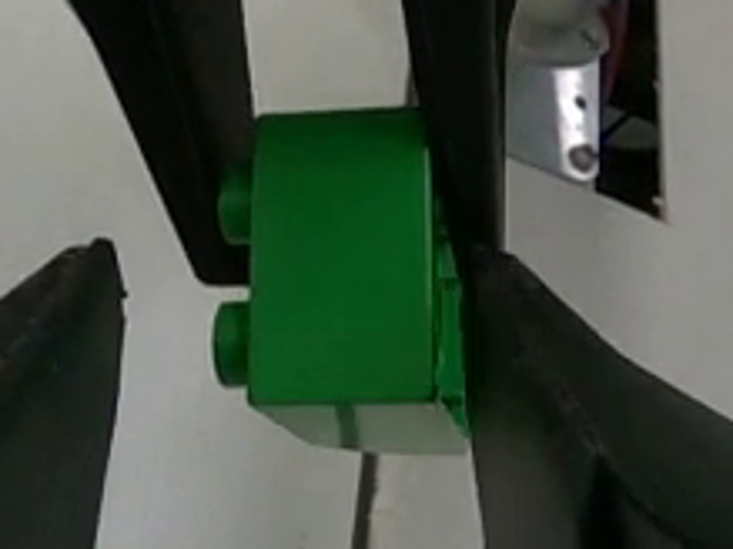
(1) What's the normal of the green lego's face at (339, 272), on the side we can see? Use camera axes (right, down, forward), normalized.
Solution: [-0.19, -0.20, -0.96]
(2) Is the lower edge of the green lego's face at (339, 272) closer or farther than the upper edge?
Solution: closer
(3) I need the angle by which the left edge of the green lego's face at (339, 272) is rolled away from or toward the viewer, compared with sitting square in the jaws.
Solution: 12 deg away
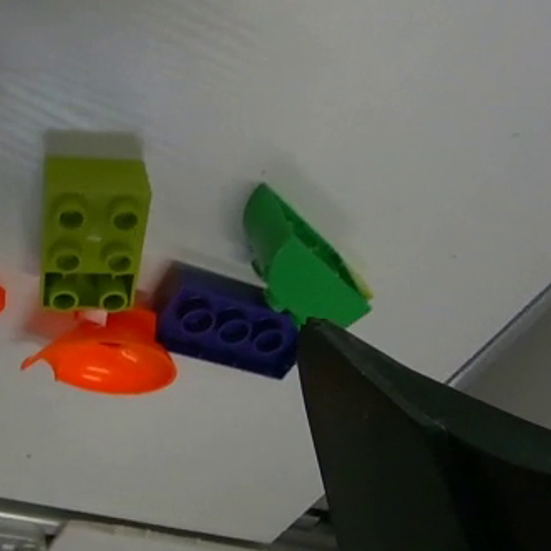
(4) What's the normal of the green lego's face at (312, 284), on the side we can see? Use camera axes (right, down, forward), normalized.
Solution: [0.33, 0.58, -0.75]
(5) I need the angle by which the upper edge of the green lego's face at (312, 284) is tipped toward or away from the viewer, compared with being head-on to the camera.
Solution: 39 deg toward
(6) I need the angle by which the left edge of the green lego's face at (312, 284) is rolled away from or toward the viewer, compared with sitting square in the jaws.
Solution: 10 deg toward
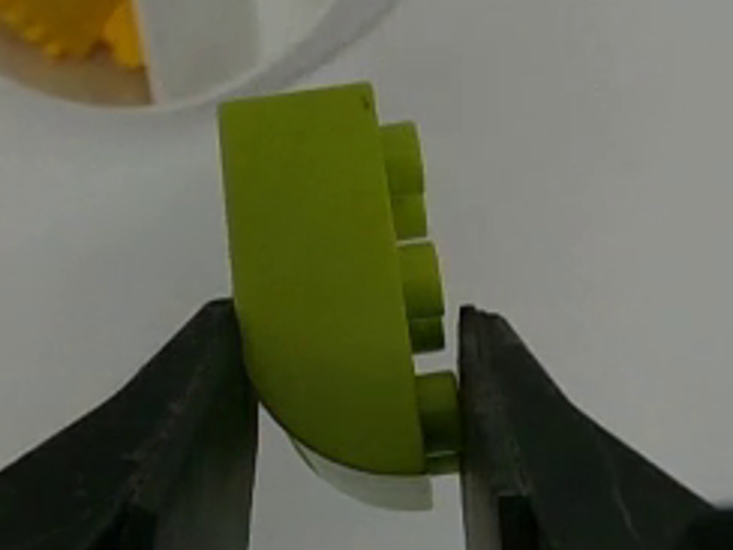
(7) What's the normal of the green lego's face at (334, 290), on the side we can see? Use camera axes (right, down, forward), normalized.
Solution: [-0.10, -0.07, -0.99]
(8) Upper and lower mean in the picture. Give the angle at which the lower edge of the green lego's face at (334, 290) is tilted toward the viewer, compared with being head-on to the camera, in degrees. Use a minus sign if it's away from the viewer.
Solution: 3
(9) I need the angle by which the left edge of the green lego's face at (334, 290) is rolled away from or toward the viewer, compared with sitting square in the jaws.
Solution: 4 deg away
